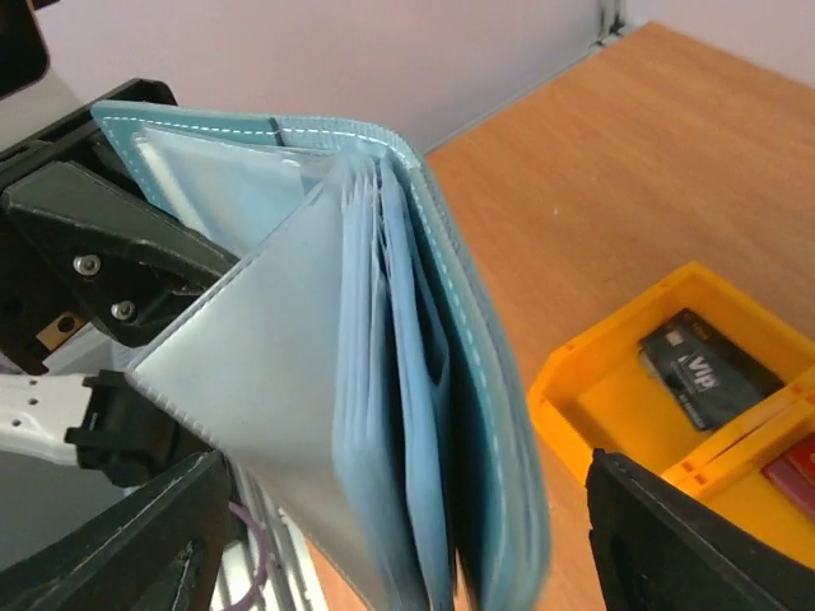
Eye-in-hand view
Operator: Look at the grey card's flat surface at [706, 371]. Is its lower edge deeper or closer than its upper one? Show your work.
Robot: Normal (right, down, forward): [-0.30, -0.52, -0.80]
Result: Closer
